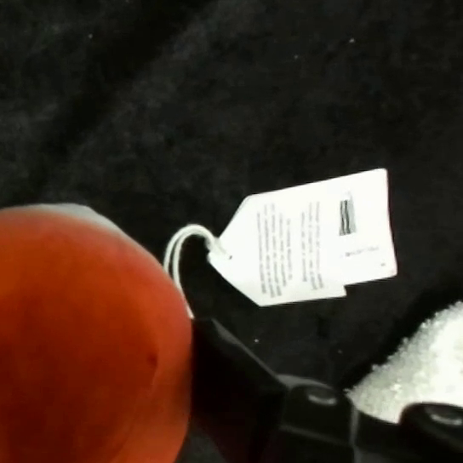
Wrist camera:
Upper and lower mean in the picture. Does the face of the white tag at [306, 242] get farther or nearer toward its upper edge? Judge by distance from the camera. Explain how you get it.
Normal (right, down, forward): x=0.37, y=0.15, z=-0.92
Result: nearer
